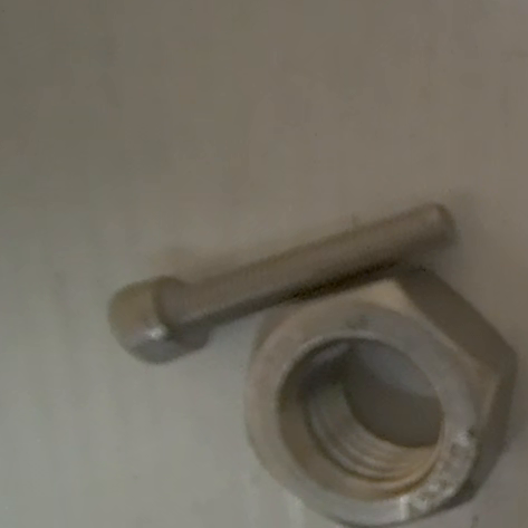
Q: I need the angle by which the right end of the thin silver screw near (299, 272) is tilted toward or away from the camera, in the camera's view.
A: 29° toward the camera
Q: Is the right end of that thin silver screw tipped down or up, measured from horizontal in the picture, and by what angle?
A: 19° up
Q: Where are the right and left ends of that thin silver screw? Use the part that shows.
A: (452, 219) and (115, 337)
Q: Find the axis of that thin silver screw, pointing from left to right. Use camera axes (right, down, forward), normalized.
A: (0.80, -0.34, -0.50)
